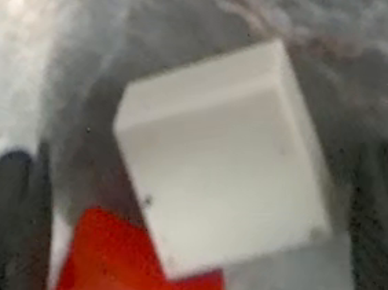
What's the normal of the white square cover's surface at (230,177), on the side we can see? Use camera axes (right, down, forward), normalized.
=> [-0.11, 0.49, -0.86]
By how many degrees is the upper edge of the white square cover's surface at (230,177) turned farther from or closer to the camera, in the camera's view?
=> 31° closer to the camera
